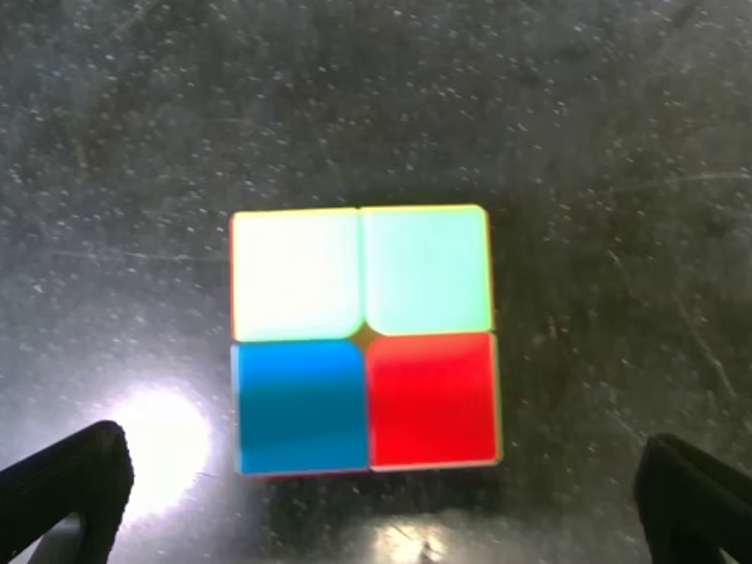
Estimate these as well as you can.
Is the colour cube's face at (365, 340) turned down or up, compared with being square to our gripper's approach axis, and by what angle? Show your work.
Normal (right, down, forward): [0.01, -0.02, -1.00]
Fingers: [0.03, -0.49, 0.87]
Result: 30° up.
